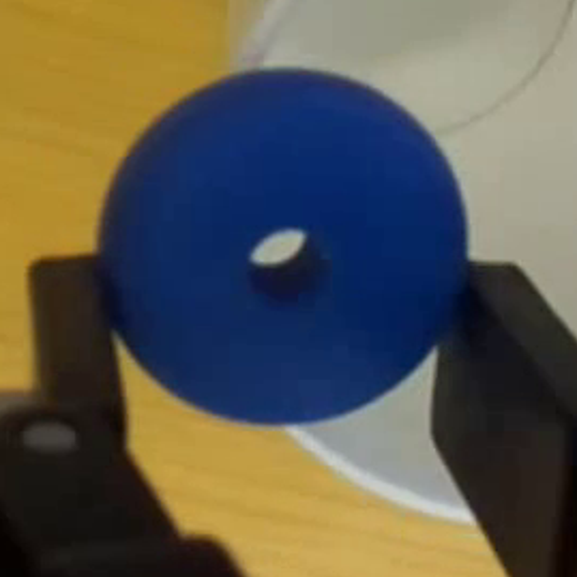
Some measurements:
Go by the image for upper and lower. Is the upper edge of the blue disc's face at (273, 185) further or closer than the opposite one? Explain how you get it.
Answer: Normal (right, down, forward): (0.17, 0.34, -0.92)
Result: closer
